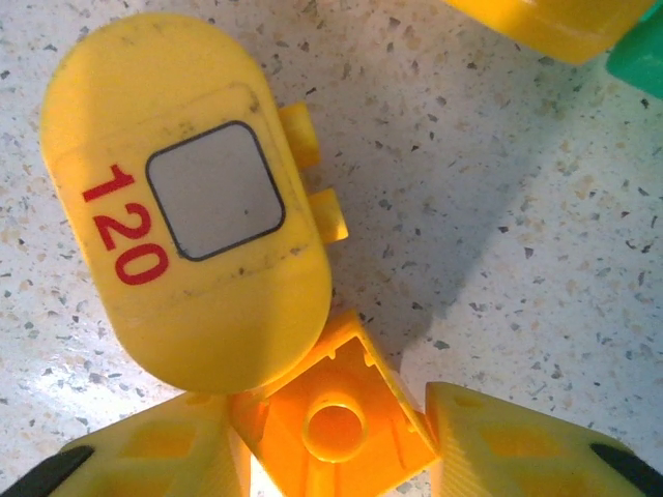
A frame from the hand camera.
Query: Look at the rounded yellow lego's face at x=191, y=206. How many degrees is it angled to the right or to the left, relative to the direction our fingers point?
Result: 2 degrees right
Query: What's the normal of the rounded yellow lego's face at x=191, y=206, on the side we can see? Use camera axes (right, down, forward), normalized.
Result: [0.01, 0.09, -1.00]
